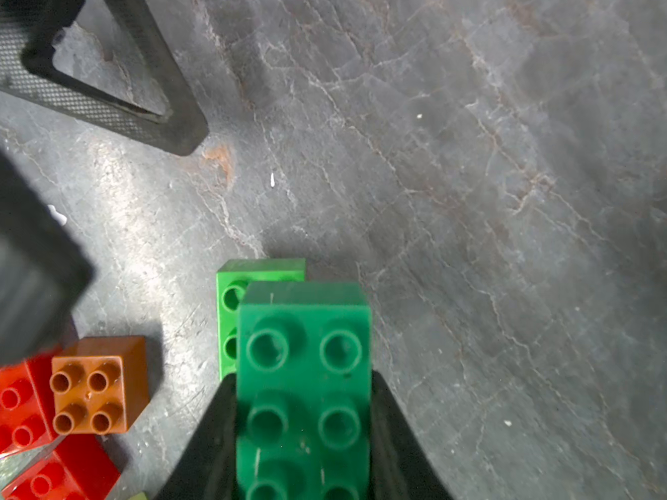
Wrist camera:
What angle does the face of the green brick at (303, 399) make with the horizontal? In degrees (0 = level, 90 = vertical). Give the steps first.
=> Normal (right, down, forward): [0.09, 0.04, -0.99]
Up: [0.04, 0.18, -0.98]
Result: 8 deg.
